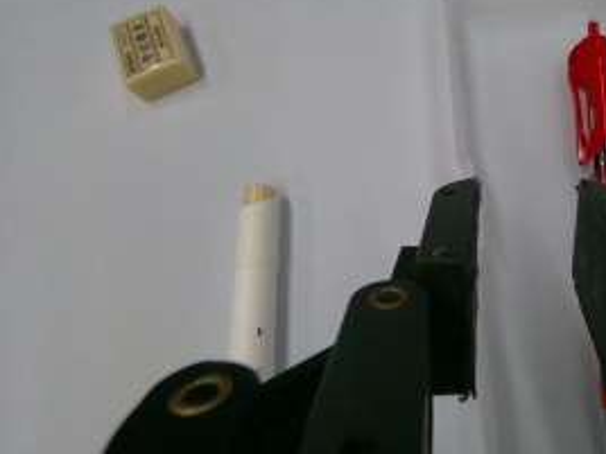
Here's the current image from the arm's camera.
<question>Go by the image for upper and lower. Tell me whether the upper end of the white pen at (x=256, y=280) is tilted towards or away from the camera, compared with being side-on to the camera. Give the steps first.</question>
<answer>Ends: upper (x=264, y=186); lower (x=248, y=382)
Axis, lower to upper (right, down, forward): (0.03, -0.94, 0.35)
Result: Away.</answer>
